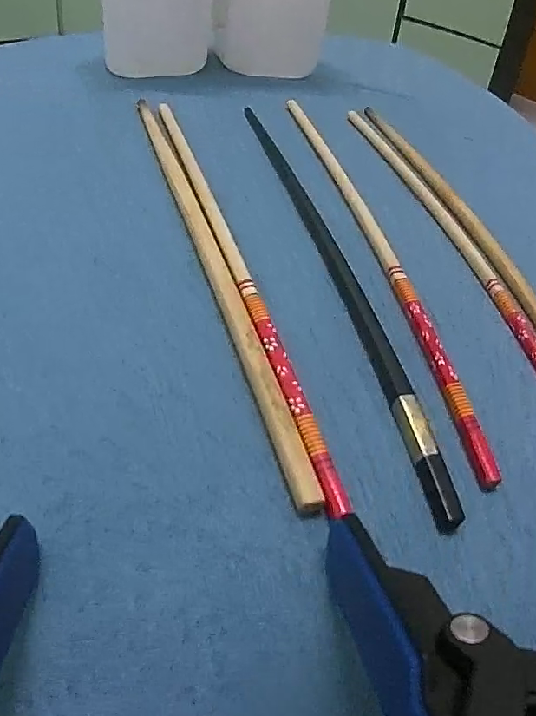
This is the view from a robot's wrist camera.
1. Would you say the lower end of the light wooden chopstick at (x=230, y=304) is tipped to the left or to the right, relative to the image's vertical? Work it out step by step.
Ends: lower (x=312, y=513); upper (x=140, y=100)
Result: Right.
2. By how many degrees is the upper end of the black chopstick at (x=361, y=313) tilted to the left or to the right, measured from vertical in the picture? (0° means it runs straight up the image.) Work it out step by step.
Ends: upper (x=245, y=109); lower (x=454, y=529)
Result: Left by 26 degrees.
